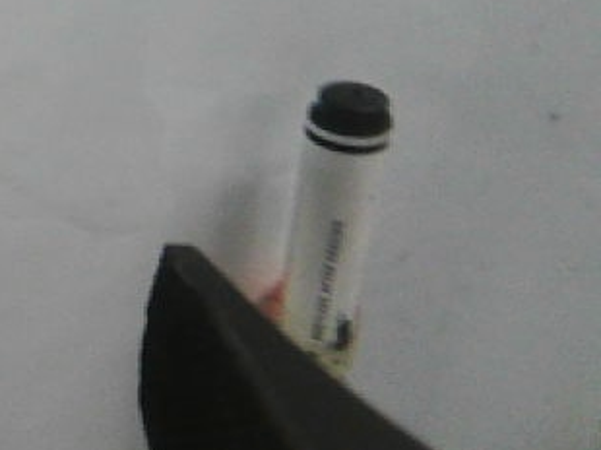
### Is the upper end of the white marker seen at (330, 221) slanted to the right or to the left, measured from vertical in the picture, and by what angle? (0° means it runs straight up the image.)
right by 7 degrees

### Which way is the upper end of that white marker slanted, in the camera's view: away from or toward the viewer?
toward

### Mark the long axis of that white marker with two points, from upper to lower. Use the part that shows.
(347, 81) and (313, 368)

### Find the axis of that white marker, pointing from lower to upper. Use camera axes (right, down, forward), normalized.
(0.11, -0.80, -0.60)

